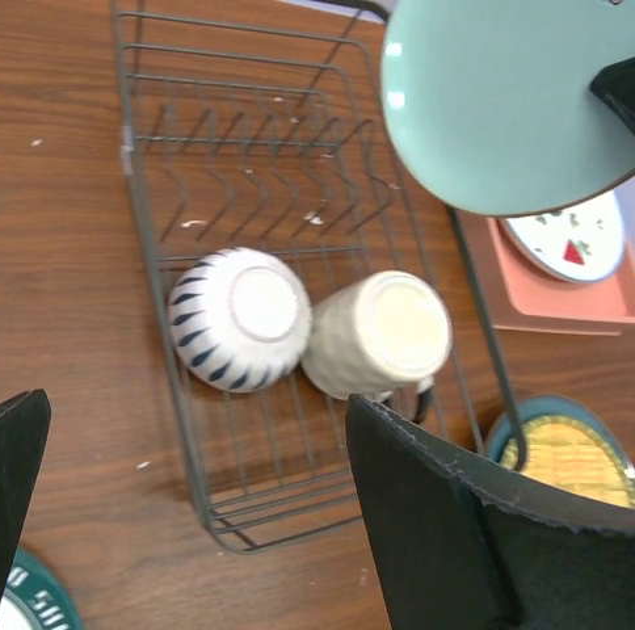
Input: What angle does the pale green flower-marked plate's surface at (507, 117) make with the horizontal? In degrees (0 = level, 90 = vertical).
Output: 76°
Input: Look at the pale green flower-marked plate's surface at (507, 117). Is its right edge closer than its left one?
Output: yep
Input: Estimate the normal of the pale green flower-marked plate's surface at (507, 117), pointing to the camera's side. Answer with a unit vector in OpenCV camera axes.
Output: x=-0.68, y=0.04, z=-0.73
